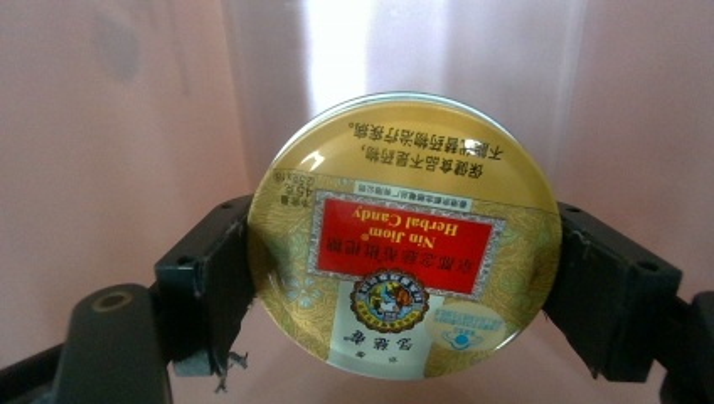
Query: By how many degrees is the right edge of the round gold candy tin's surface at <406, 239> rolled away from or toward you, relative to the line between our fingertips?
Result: 4 deg toward
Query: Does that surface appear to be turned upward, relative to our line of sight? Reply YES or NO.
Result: NO
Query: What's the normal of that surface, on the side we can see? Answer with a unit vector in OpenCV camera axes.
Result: x=-0.06, y=0.30, z=-0.95
